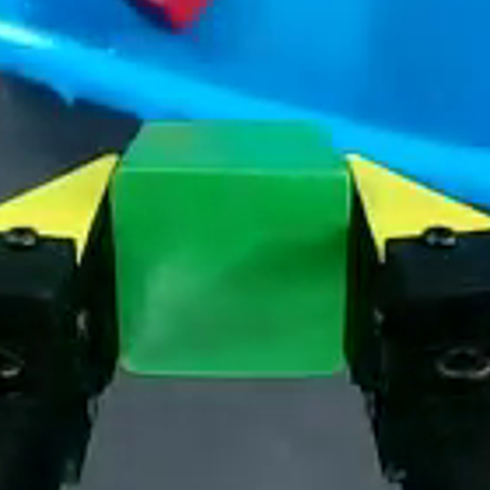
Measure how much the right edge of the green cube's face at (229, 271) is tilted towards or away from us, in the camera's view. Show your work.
Normal (right, down, forward): [0.03, 0.31, -0.95]
Result: 0 degrees.

